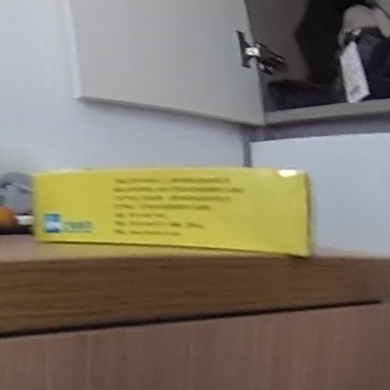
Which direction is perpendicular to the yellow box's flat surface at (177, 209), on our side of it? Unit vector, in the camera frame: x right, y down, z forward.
[-0.29, -0.04, -0.96]

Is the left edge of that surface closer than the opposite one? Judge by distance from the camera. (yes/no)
no

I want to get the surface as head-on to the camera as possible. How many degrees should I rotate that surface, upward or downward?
turn it down by 1°

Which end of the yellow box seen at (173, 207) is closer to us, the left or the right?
right

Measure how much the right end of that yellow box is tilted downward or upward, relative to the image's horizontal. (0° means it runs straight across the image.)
down by 3°

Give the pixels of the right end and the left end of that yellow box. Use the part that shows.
(311, 218) and (33, 205)

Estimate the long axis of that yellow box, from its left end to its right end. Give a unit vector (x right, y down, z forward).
[0.96, 0.00, -0.29]

